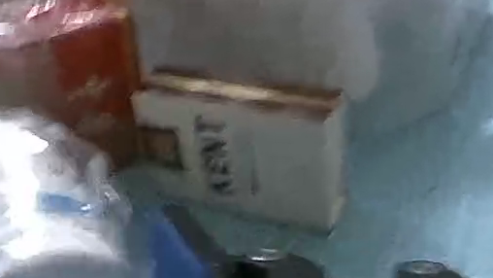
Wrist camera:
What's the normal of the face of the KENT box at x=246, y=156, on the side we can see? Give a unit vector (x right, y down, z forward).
x=-0.42, y=0.53, z=-0.74
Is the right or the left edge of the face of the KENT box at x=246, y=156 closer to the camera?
the right edge
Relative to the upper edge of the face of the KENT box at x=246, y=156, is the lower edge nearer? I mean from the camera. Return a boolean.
false
